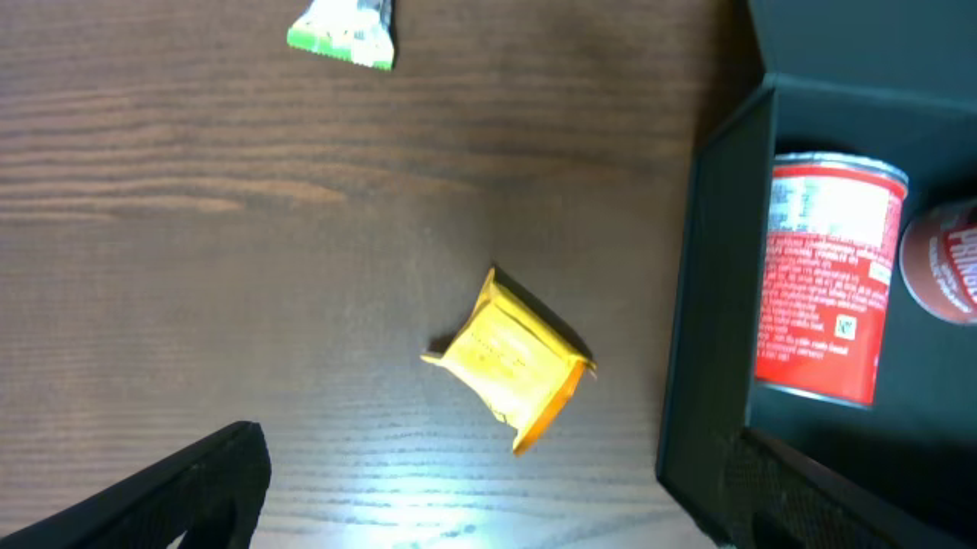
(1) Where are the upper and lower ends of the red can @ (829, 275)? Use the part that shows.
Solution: (840, 150) and (818, 397)
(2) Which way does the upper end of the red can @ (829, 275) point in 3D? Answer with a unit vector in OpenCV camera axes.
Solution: [0.18, -0.98, 0.13]
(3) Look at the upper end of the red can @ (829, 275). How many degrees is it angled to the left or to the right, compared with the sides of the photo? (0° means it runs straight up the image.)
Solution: 5° right
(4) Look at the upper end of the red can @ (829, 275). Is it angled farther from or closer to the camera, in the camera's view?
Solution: farther
